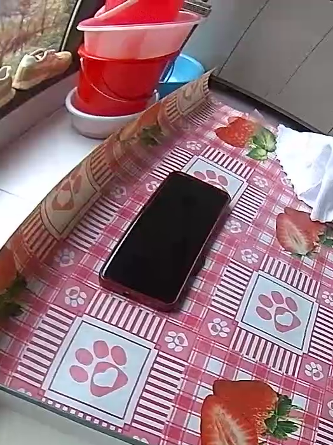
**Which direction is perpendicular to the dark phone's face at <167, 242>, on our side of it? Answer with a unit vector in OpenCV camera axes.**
x=0.23, y=-0.66, z=-0.71

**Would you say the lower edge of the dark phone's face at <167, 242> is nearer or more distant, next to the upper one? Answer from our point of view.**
Nearer

